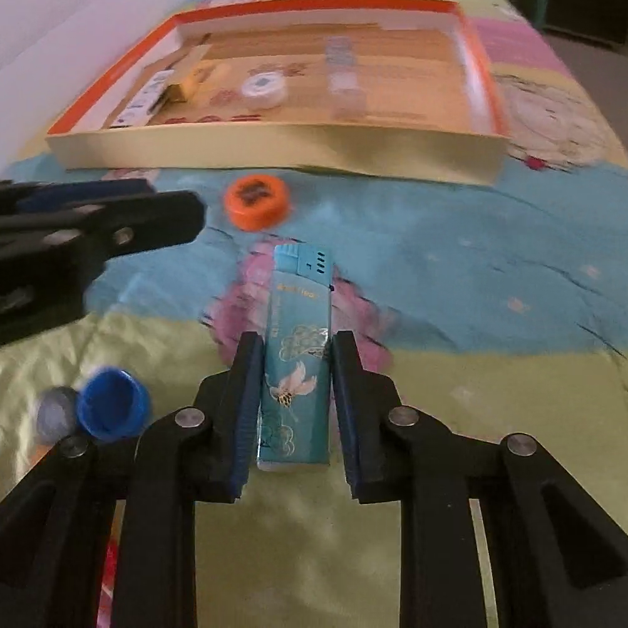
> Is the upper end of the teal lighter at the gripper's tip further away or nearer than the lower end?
Further away.
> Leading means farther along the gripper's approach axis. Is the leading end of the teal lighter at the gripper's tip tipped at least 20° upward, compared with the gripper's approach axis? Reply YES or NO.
YES
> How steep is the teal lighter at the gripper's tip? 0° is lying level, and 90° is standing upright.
2°.
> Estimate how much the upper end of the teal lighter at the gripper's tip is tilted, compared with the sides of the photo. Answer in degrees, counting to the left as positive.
-3
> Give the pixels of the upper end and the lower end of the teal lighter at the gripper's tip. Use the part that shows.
(303, 243) and (290, 471)
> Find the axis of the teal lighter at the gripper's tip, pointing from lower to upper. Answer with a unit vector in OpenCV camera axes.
(0.03, -0.90, 0.43)
